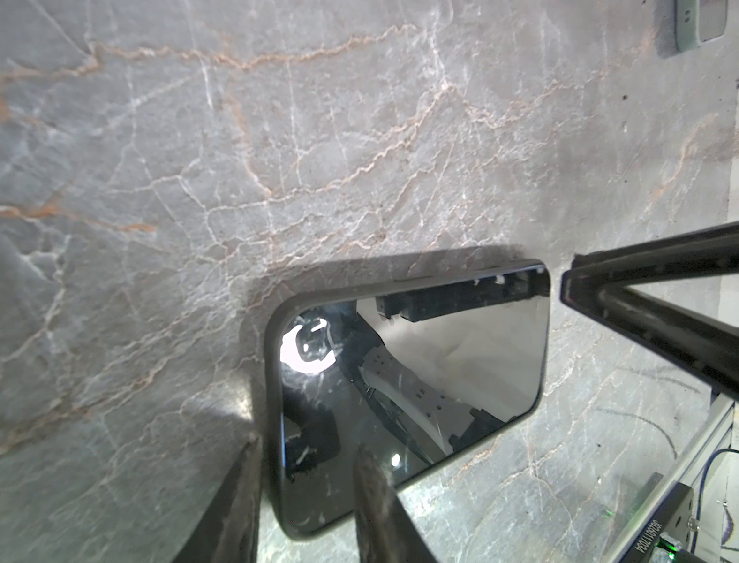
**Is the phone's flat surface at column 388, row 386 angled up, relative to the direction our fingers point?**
yes

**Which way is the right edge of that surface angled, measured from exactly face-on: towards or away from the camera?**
away

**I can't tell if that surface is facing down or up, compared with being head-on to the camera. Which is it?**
down

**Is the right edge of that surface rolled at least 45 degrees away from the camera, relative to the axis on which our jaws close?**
no

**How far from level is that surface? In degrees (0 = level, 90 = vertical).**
1 degree

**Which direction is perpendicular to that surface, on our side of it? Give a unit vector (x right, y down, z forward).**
x=0.63, y=0.09, z=-0.77

